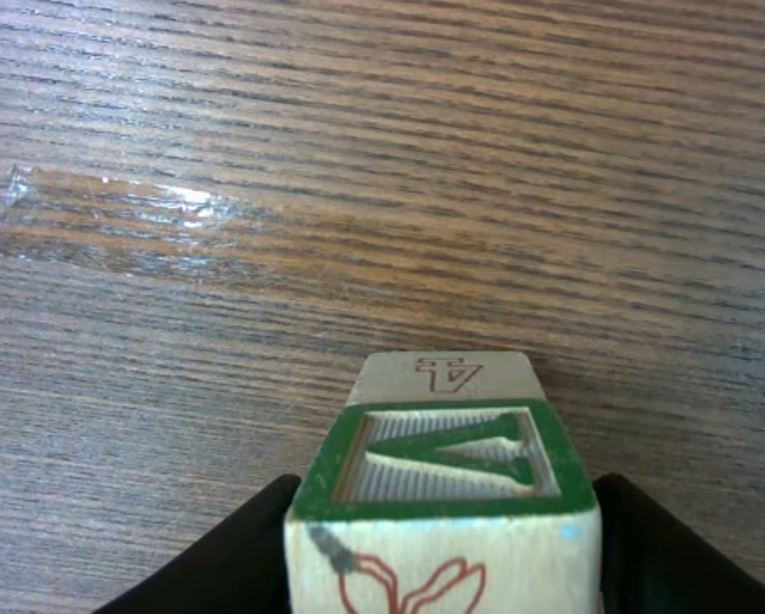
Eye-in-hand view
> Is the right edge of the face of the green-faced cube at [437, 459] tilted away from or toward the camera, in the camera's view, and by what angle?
toward the camera by 3°
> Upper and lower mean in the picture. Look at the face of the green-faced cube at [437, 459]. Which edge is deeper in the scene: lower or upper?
the upper edge
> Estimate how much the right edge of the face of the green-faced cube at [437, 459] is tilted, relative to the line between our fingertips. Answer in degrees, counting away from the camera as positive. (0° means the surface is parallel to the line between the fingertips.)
-2
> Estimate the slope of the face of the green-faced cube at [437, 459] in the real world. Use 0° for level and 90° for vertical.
82°
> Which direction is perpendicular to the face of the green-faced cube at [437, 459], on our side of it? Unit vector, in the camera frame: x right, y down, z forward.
x=-0.07, y=-0.94, z=-0.34
